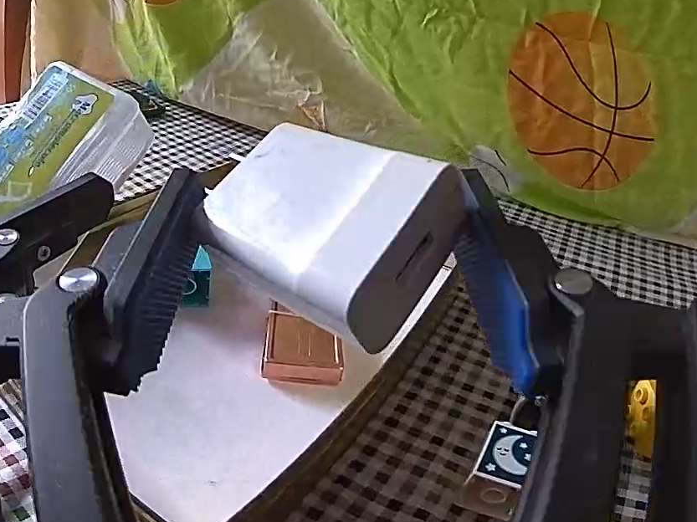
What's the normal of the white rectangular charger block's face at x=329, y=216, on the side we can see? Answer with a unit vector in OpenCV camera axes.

[-0.33, -0.53, -0.78]

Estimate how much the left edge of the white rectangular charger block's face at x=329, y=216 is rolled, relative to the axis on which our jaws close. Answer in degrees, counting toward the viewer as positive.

-22

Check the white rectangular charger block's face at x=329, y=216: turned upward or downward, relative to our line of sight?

up

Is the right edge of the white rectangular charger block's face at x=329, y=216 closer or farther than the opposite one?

closer

